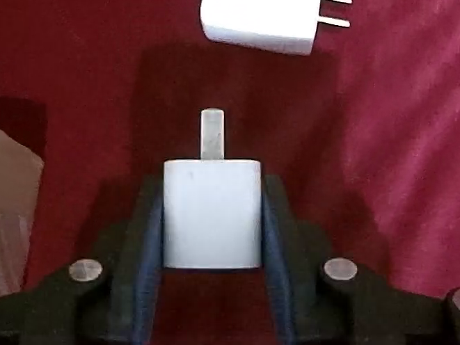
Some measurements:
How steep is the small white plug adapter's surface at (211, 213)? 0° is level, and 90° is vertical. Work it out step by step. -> Normal (right, down, forward): [0.04, -0.06, -1.00]
Up: [-0.04, -0.18, -0.98]
Result: 8°
